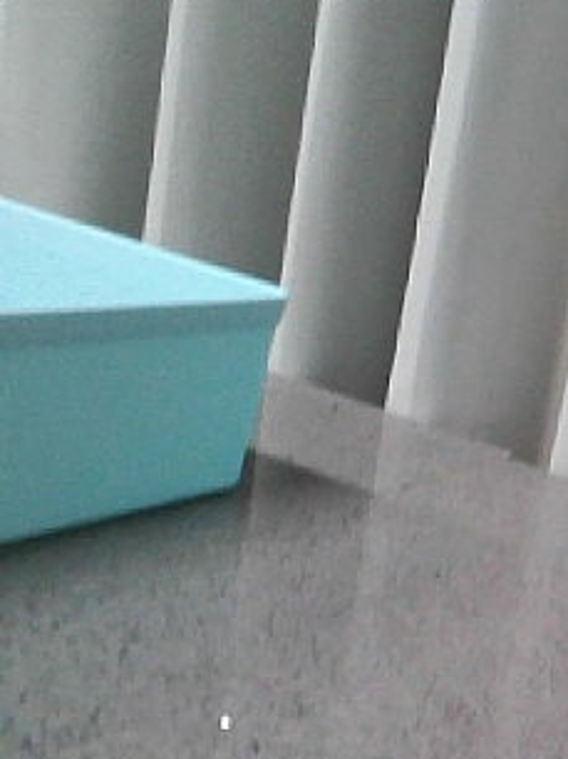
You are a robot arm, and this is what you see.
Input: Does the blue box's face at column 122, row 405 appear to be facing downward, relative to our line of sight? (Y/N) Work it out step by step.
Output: Normal (right, down, forward): x=0.73, y=0.37, z=-0.58
Result: Y
